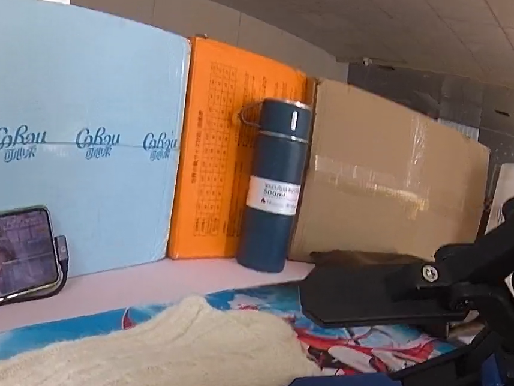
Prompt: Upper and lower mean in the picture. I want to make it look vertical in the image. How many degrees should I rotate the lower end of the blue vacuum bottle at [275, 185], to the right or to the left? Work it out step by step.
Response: Ends: lower [257, 270]; upper [291, 100]
Result: Turn it right by 11°

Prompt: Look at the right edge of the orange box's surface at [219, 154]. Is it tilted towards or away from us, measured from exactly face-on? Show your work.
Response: Normal (right, down, forward): [0.68, 0.15, -0.72]
Result: Away

